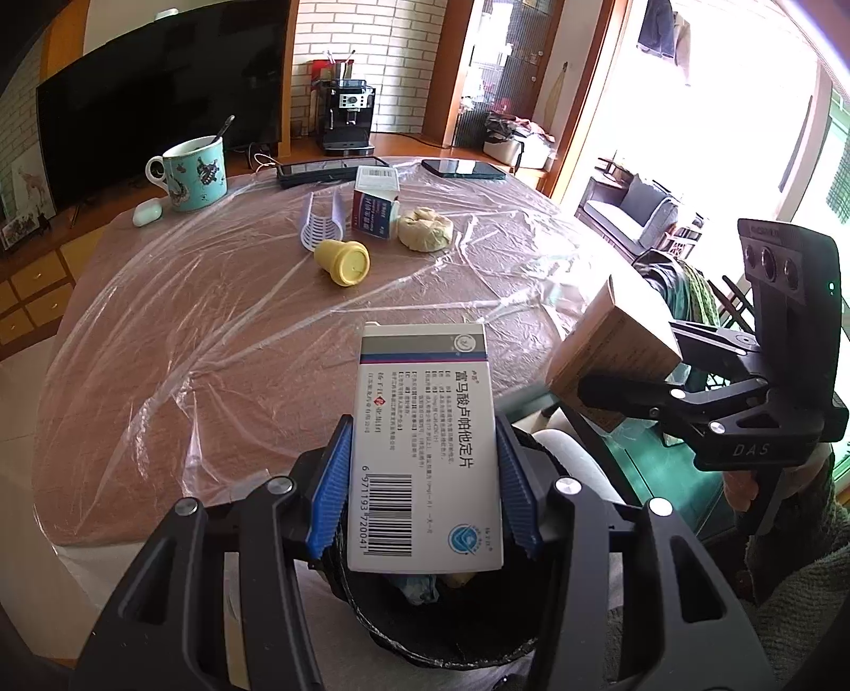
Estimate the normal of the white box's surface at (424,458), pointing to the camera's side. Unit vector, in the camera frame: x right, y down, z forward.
x=-0.01, y=-0.52, z=-0.85
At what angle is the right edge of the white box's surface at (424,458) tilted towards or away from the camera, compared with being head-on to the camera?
Towards by 1 degree
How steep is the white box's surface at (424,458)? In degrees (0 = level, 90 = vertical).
14 degrees
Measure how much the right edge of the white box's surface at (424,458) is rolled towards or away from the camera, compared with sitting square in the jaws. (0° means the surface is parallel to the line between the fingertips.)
Towards by 2 degrees
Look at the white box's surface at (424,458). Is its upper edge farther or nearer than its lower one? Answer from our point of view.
Farther
